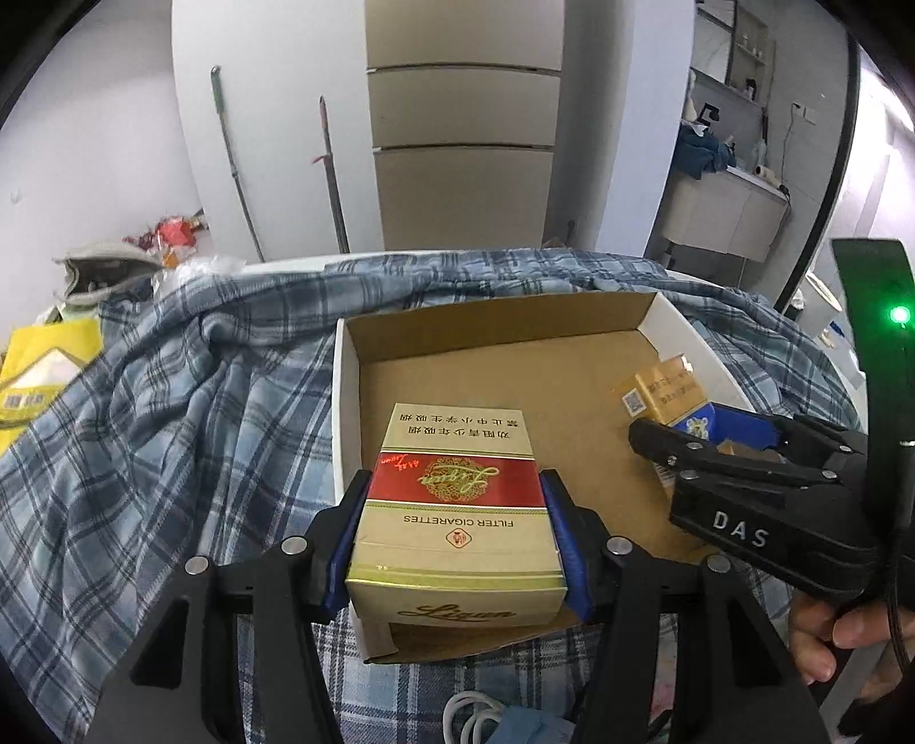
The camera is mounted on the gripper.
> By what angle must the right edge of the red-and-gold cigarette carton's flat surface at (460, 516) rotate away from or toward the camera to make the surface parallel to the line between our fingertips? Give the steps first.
Normal (right, down, forward): (0.07, -0.89, -0.45)
Line between the fingertips: (1.00, 0.01, 0.01)
Result: turn it toward the camera by 4°
